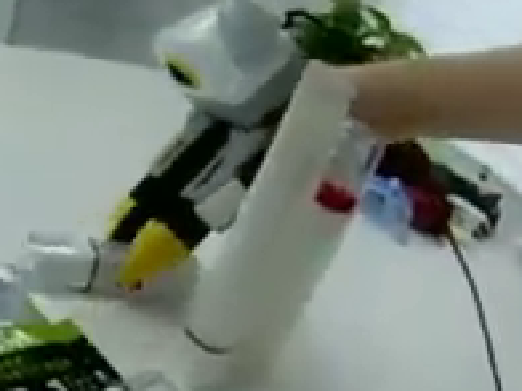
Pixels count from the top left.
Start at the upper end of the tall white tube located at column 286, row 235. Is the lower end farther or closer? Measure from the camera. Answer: farther
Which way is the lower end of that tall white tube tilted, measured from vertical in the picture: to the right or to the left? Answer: left
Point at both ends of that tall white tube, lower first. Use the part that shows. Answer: column 206, row 387 and column 354, row 80
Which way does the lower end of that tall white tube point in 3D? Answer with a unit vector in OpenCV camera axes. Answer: [-0.43, 0.89, 0.15]
